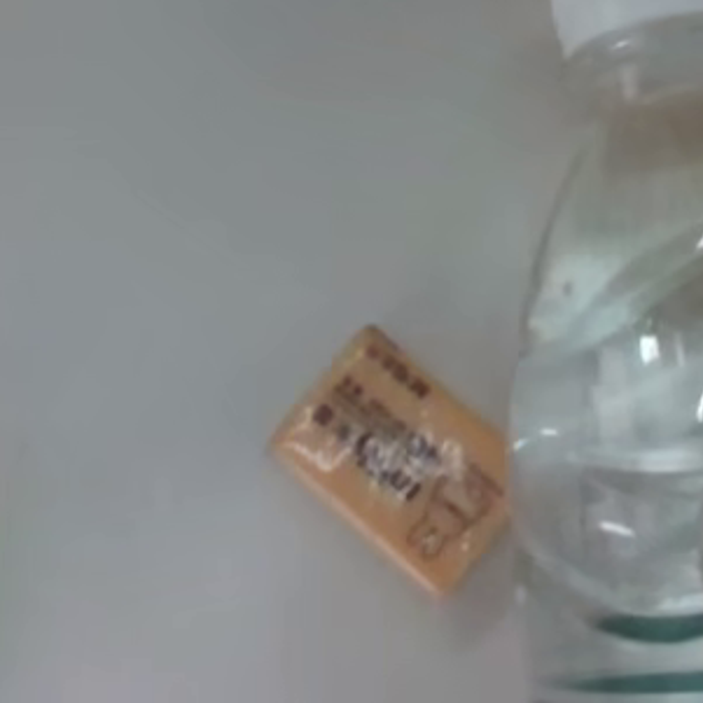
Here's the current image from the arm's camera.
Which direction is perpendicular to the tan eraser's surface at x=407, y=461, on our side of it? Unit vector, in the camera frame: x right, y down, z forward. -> [-0.03, 0.00, -1.00]
